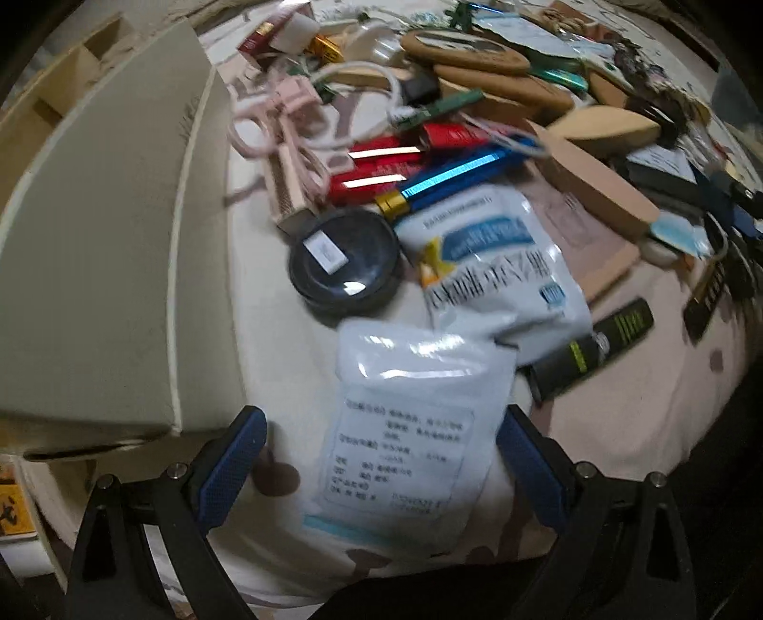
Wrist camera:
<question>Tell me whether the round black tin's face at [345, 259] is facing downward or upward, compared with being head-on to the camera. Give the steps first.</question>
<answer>Normal (right, down, forward): (-0.10, -0.27, -0.96)
Result: up</answer>
